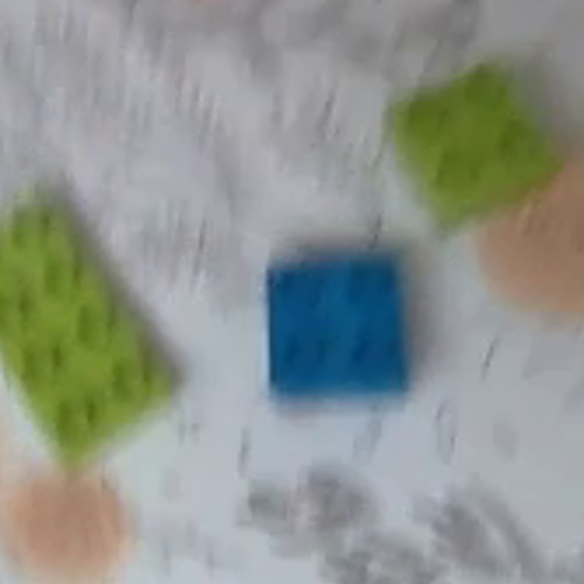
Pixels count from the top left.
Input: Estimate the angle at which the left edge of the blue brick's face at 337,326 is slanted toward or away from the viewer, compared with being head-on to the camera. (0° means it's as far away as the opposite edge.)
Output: Away by 4 degrees
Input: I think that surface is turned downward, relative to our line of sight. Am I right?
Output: No
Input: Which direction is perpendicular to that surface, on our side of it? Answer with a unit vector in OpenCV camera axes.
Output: [-0.09, -0.20, -0.98]
